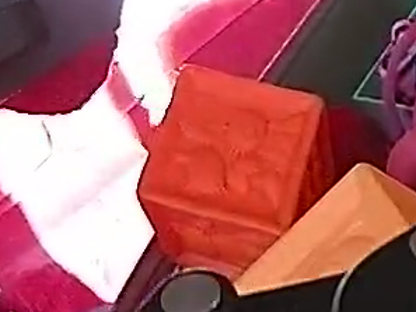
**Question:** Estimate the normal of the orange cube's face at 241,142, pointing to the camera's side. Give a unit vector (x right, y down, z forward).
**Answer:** (-0.20, -0.51, -0.84)

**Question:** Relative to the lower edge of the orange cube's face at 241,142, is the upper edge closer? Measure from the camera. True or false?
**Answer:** False

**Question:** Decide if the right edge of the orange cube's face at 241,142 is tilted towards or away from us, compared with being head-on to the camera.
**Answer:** Towards

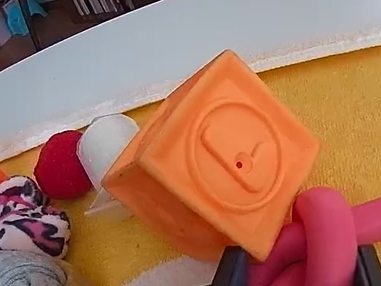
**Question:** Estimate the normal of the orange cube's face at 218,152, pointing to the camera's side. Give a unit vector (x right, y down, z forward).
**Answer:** (0.39, -0.30, -0.87)

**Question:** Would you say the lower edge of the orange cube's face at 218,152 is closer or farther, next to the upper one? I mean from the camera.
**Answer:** Closer

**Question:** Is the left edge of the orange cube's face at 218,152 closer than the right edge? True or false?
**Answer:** True

